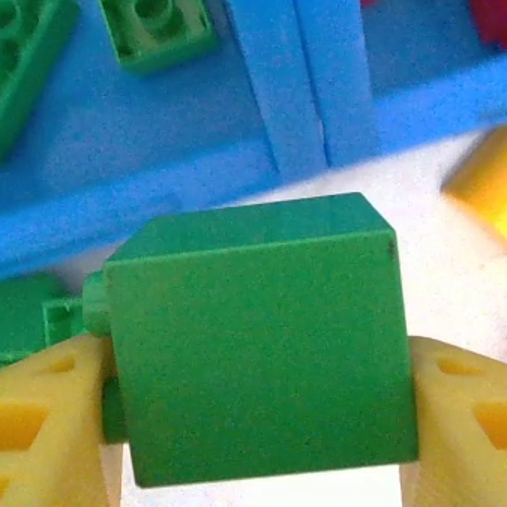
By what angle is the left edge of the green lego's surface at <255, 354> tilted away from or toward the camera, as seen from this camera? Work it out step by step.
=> Normal (right, down, forward): [-0.02, 0.24, -0.97]
Result: away by 1 degree
